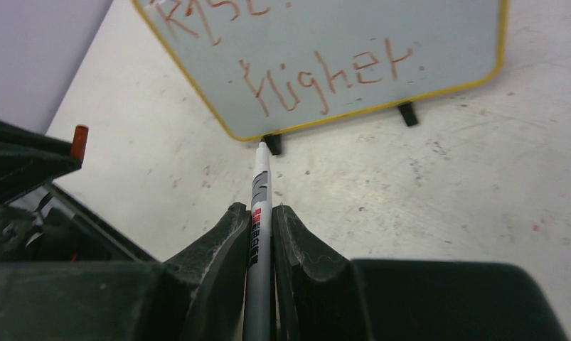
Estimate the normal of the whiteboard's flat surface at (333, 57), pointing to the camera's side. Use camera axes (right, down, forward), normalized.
(-0.10, 0.78, -0.62)
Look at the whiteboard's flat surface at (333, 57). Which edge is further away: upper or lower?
the lower edge
